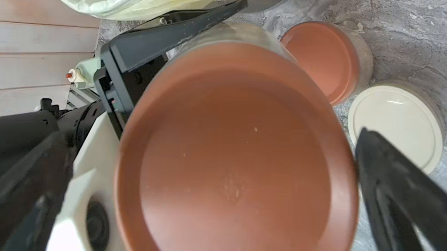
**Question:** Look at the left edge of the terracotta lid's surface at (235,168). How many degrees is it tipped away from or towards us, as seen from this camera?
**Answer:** 0 deg

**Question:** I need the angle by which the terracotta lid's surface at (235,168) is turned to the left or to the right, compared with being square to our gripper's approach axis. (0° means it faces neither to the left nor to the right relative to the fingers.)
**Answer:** 3 deg left

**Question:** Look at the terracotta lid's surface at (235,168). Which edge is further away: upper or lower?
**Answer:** lower

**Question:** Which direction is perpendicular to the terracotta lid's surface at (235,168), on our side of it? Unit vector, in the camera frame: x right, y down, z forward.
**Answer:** (-0.03, 0.38, -0.93)

